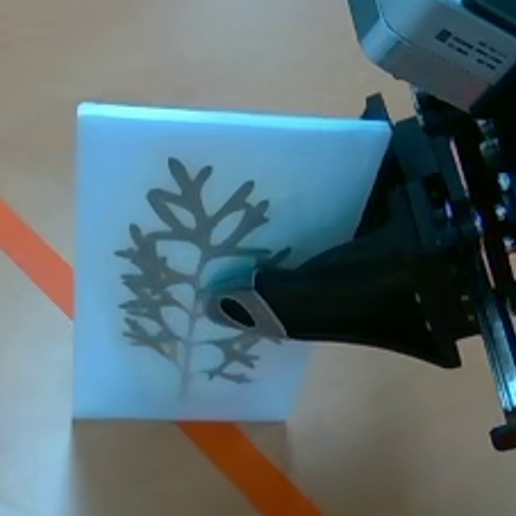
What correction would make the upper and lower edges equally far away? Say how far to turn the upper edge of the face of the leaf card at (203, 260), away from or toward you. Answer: turn it 43 degrees away from me
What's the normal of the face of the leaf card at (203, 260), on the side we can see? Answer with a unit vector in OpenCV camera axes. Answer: [0.11, 0.68, -0.72]
